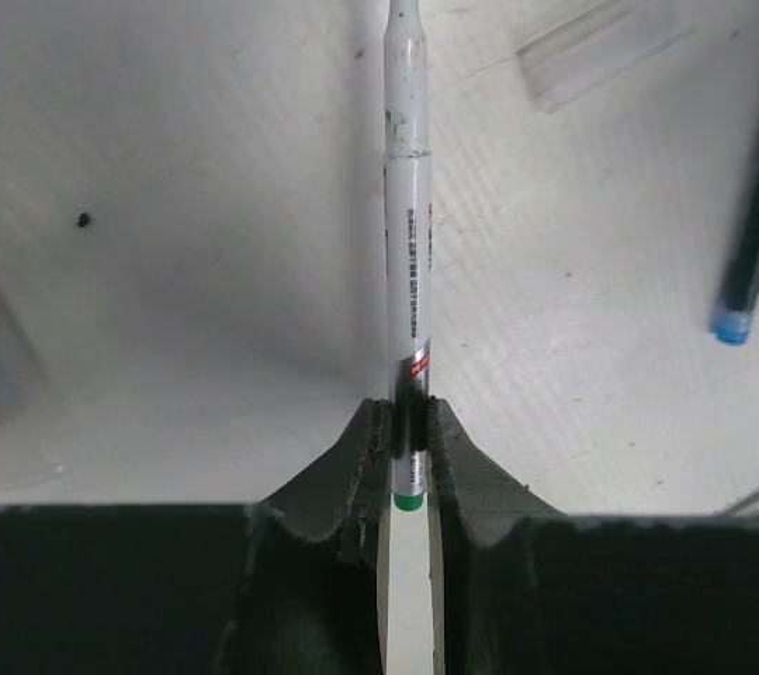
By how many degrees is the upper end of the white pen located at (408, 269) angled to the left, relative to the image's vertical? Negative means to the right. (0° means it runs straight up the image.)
1
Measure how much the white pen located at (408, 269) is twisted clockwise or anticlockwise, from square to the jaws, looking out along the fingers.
0°
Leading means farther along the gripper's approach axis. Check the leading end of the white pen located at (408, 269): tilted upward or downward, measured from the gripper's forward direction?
up
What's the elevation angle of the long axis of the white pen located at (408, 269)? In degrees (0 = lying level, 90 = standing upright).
2°
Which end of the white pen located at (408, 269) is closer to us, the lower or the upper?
upper
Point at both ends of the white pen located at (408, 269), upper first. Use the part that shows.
(405, 0) and (411, 509)
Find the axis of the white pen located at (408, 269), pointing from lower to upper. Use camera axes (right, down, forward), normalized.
(-0.04, -0.89, -0.45)
